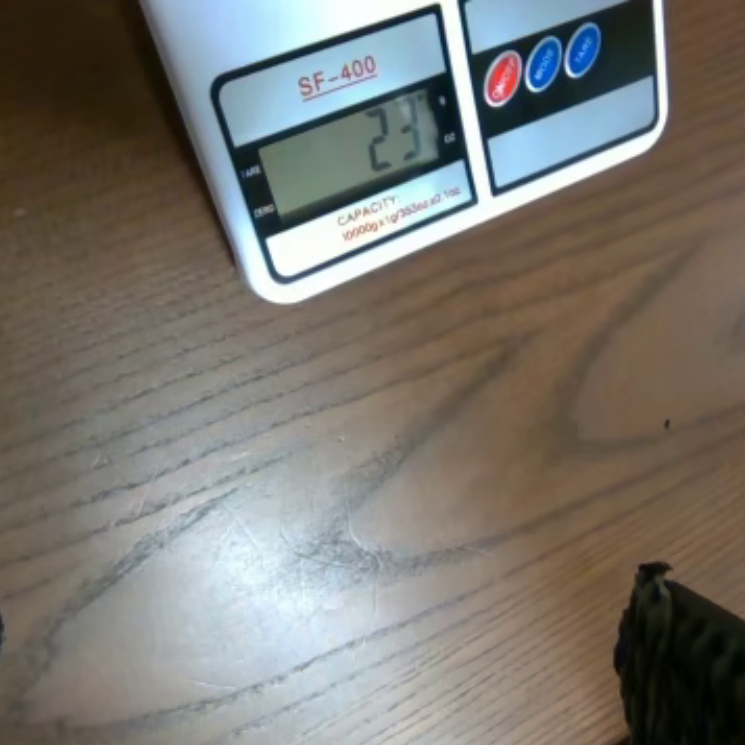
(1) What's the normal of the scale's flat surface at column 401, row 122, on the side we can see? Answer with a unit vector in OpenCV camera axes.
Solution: x=0.45, y=0.30, z=-0.84
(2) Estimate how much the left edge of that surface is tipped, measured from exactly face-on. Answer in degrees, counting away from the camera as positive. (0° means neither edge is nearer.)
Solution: -29
